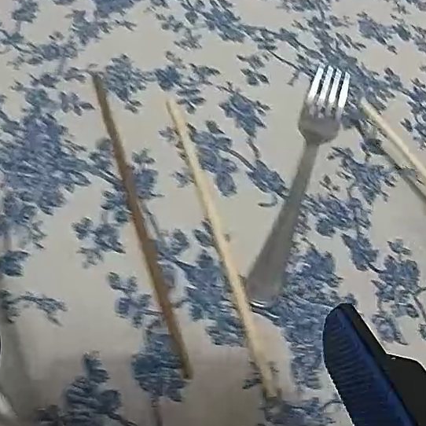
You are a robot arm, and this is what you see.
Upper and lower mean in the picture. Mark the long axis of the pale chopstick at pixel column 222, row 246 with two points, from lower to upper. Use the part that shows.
column 272, row 397 and column 170, row 96
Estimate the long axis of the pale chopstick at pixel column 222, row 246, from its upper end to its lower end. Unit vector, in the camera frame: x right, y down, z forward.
x=0.28, y=0.81, z=-0.52
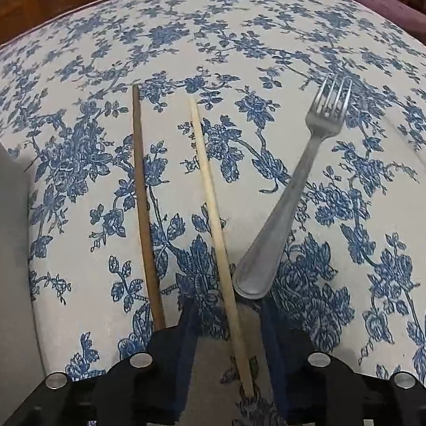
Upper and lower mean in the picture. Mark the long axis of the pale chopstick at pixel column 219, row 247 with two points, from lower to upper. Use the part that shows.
column 249, row 397 and column 192, row 97
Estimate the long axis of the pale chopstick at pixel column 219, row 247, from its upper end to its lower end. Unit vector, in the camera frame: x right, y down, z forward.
x=0.16, y=0.85, z=-0.49
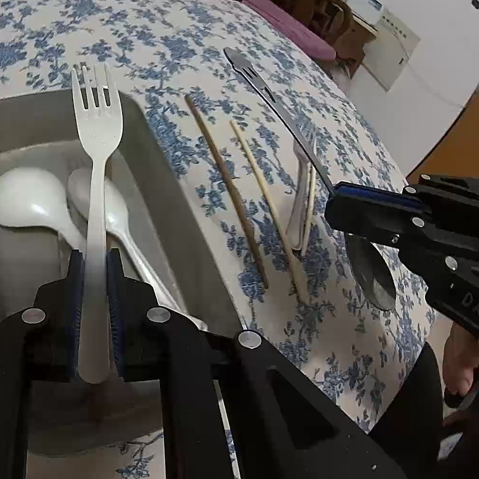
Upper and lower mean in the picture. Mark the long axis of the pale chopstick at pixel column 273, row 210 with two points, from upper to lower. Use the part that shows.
column 231, row 120 and column 304, row 304
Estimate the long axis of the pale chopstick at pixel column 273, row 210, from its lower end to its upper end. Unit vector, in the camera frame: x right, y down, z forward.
x=-0.33, y=-0.91, z=0.25
